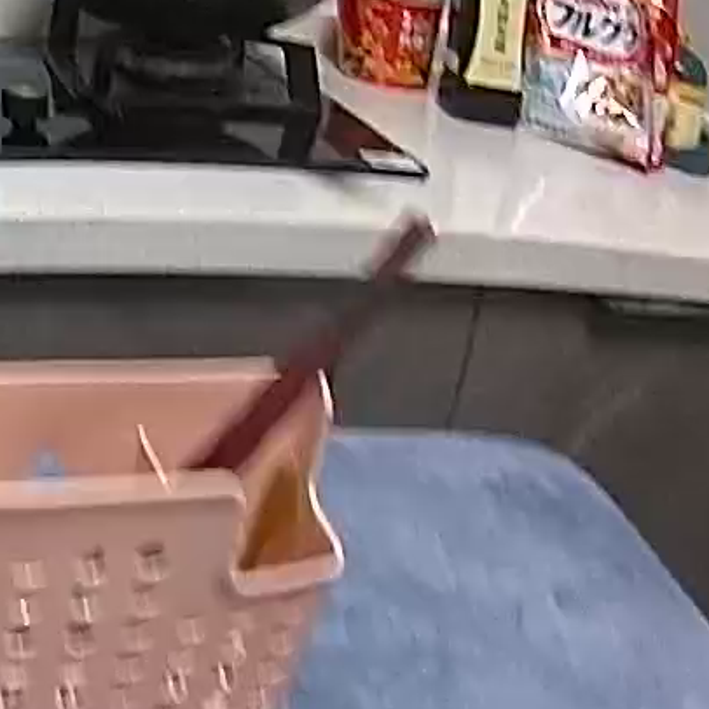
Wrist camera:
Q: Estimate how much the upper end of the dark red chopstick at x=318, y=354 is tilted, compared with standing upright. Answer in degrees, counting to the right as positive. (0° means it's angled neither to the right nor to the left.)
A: 29
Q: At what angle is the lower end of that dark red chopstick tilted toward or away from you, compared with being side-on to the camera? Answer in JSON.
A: {"direction": "away", "degrees": 18}
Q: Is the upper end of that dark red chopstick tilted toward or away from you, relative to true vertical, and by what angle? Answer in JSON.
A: {"direction": "away", "degrees": 5}
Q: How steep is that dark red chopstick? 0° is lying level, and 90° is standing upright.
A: 61 degrees
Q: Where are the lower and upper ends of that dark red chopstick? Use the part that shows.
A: x=198, y=482 and x=432, y=224
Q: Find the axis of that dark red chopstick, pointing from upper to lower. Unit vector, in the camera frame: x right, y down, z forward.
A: [-0.67, 0.69, 0.28]
